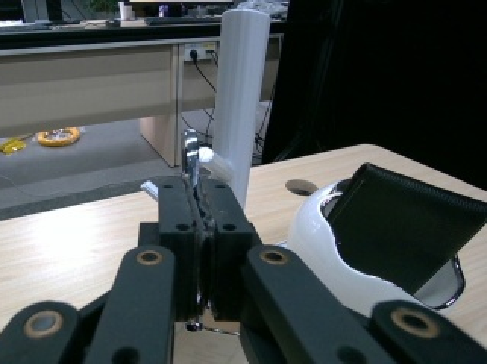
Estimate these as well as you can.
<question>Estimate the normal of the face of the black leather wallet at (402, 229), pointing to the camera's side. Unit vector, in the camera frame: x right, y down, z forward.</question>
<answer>[-0.05, 0.39, -0.92]</answer>
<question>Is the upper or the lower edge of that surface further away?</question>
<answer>lower</answer>
